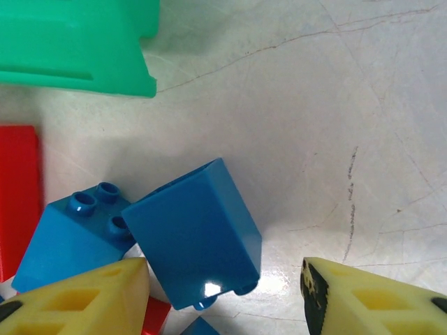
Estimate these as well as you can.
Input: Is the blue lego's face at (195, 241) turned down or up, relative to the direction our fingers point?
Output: Up
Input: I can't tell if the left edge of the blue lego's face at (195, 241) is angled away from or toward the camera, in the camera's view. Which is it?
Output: Away from the camera
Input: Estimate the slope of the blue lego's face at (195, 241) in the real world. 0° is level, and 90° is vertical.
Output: 3°
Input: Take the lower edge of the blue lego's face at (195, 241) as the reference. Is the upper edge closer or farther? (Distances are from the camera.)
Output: Closer
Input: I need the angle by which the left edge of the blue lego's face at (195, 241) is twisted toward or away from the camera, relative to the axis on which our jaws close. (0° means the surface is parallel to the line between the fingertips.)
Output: 6° away from the camera
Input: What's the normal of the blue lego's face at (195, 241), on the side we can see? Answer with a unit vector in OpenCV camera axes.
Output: [-0.10, 0.17, -0.98]
